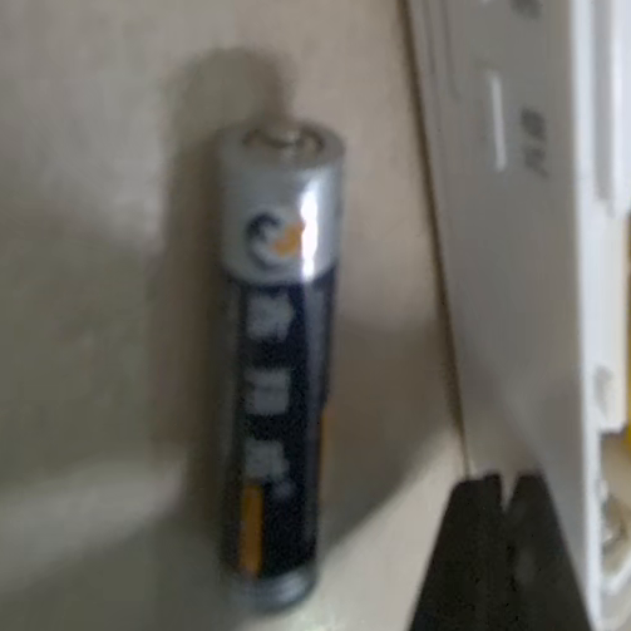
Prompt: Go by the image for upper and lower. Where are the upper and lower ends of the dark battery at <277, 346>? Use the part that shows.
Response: <279, 119> and <274, 610>

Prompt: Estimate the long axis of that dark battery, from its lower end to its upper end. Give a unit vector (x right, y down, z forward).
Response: x=0.00, y=-0.83, z=-0.56

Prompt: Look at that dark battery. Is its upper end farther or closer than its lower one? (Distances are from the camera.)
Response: Closer.

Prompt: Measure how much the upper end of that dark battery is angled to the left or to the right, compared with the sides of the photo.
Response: 1° to the right.

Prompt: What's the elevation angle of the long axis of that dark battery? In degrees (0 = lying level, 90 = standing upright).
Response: 1°.

